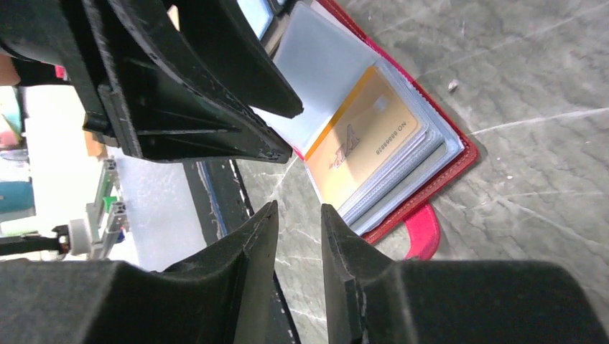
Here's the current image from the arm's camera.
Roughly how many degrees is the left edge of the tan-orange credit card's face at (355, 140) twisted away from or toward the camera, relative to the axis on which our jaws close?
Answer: away by 52 degrees
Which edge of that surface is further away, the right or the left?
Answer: left
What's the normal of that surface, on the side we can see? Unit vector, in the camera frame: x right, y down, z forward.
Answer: [-0.80, -0.06, -0.59]
